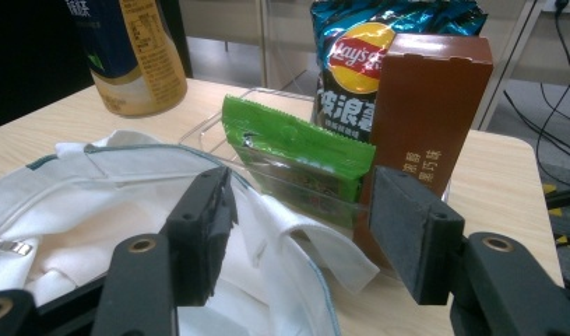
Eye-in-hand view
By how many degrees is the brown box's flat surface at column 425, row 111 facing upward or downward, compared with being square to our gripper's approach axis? 22 degrees down
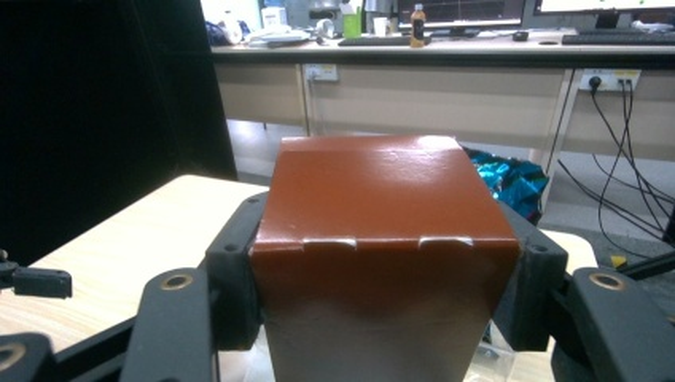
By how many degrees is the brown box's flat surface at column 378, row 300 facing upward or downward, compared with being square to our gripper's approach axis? 15 degrees down
